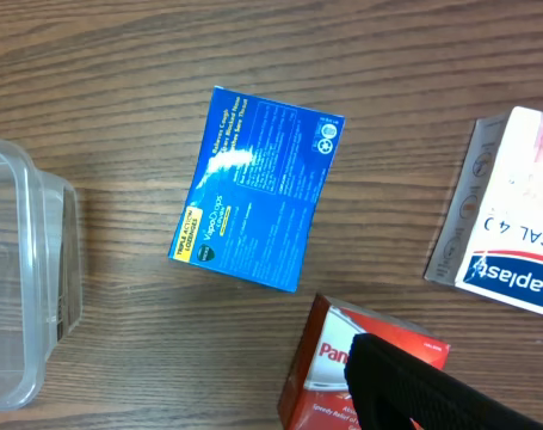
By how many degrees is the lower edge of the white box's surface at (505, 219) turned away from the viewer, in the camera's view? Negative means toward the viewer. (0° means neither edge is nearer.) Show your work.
Normal (right, down, forward): x=-0.03, y=-0.09, z=-1.00
Result: -5
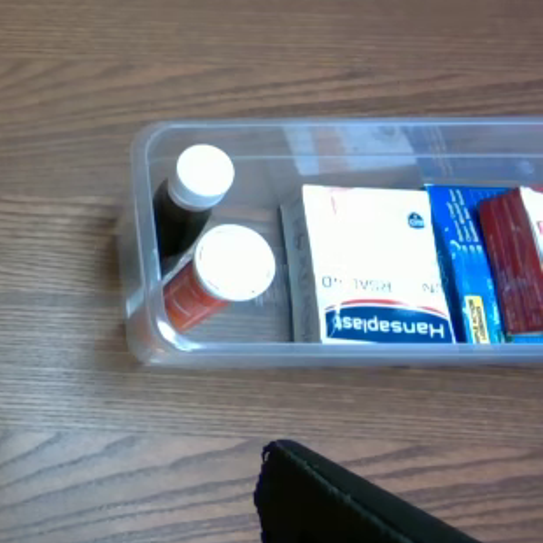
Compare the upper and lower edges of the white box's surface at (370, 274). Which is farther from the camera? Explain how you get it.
Normal (right, down, forward): x=0.38, y=-0.31, z=-0.87
Result: upper
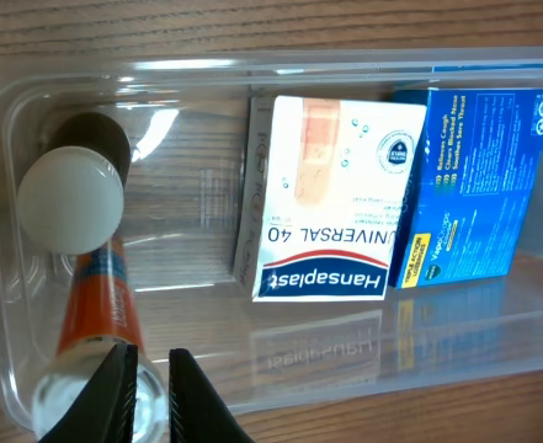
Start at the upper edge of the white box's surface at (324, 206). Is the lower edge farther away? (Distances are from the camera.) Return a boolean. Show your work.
Normal (right, down, forward): x=0.35, y=0.26, z=-0.90
Result: true
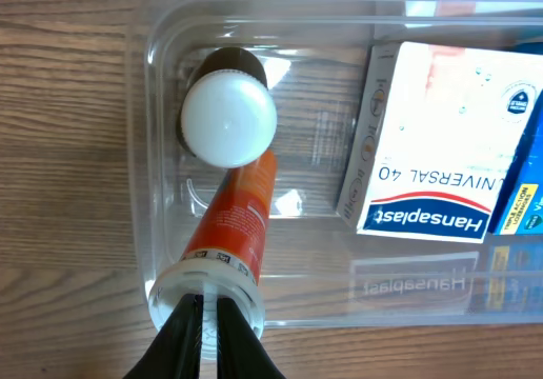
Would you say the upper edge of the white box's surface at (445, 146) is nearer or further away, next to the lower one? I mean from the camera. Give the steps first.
Normal (right, down, forward): x=0.16, y=0.31, z=-0.94
Result: nearer
